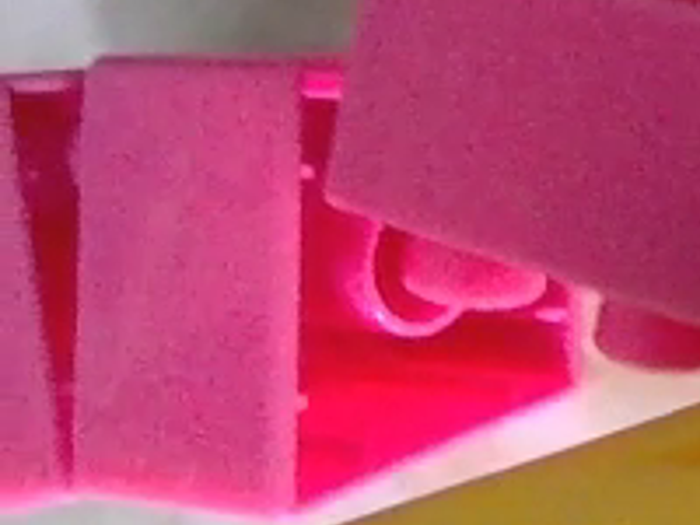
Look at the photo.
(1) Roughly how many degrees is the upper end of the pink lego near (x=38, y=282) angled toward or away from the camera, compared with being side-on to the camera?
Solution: toward by 1°
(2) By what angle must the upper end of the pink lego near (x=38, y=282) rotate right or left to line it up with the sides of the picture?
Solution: turn it left by 1°
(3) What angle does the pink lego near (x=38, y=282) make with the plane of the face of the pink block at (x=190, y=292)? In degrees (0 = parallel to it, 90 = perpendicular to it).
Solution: 3°
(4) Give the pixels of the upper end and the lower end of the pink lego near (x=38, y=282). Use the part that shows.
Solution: (x=41, y=76) and (x=34, y=499)
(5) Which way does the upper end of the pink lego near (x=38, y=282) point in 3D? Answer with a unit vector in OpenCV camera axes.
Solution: x=-0.07, y=-1.00, z=-0.03
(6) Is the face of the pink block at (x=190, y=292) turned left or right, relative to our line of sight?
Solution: left
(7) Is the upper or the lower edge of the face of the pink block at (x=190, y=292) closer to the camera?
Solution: upper
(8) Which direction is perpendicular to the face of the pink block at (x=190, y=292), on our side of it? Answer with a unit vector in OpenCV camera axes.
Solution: x=-0.70, y=0.13, z=-0.71
